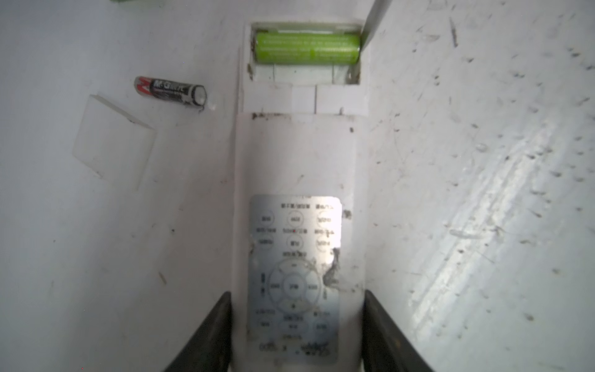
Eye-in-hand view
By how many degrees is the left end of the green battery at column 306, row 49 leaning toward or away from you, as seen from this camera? 5 degrees away.
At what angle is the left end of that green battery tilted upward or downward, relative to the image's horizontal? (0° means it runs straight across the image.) 0 degrees.
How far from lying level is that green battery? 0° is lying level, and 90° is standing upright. 10 degrees.
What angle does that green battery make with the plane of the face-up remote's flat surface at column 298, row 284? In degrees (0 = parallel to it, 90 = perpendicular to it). 4 degrees.
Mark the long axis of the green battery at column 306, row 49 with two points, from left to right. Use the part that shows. column 254, row 48 and column 359, row 49
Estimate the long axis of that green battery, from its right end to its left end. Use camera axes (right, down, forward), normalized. x=-0.99, y=-0.07, z=0.10
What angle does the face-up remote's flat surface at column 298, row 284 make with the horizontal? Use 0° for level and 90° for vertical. 14 degrees.
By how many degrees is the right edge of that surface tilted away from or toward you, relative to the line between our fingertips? 3 degrees toward.
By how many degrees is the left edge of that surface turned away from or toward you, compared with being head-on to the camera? 2 degrees away.
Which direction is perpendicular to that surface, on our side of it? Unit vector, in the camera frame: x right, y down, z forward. x=-0.03, y=0.01, z=-1.00
